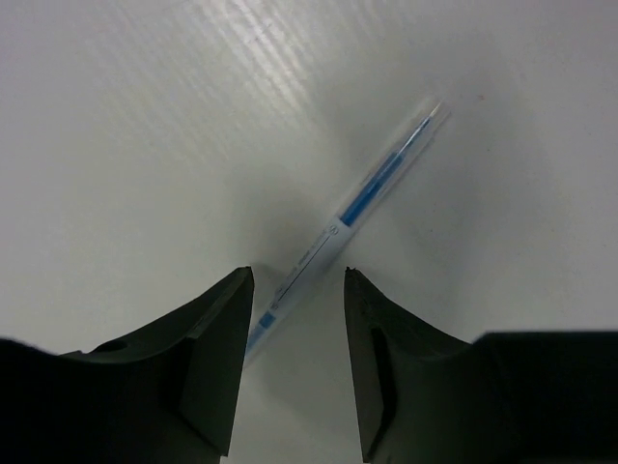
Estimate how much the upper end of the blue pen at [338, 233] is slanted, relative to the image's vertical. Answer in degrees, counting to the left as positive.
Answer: -39
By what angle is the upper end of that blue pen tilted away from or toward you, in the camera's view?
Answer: 19° toward me
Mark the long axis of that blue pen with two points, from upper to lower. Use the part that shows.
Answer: [443, 104] and [237, 358]
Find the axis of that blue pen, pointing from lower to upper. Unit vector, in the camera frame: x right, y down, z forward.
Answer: [0.58, -0.75, -0.32]
